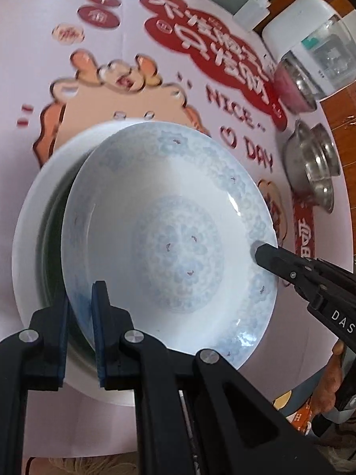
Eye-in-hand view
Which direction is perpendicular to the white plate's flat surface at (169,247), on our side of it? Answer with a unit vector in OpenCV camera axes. (0.60, -0.12, -0.79)
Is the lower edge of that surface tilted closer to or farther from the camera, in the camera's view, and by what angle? 5° closer.
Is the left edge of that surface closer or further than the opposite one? Closer.
